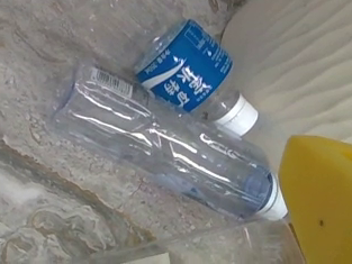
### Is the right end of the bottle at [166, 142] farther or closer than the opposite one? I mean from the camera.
farther

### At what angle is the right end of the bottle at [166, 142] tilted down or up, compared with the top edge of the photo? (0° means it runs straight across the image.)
down by 29 deg

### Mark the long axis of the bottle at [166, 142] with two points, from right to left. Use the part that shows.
[288, 209] and [64, 86]

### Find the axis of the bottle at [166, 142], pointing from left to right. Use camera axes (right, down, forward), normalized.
x=0.79, y=0.41, z=0.46

